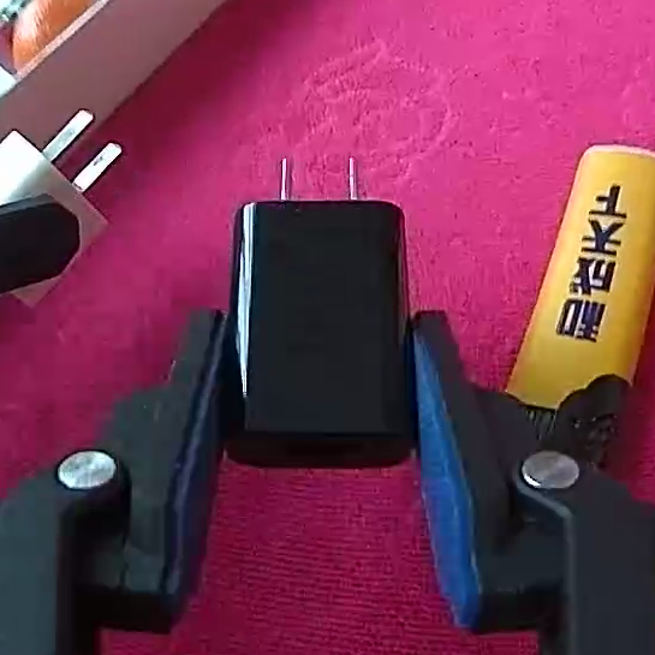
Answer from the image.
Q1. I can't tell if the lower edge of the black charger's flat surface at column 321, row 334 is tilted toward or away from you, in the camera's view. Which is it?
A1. Toward me.

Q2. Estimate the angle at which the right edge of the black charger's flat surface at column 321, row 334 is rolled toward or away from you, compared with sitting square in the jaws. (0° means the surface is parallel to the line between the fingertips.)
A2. 2 deg away from me.

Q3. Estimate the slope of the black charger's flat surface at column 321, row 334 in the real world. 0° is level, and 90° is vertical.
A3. 19 deg.

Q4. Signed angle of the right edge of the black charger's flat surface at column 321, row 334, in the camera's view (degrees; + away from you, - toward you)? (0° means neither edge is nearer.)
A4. 3

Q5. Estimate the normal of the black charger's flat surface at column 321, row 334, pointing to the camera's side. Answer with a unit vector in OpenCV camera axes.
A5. (0.06, -0.41, -0.91)

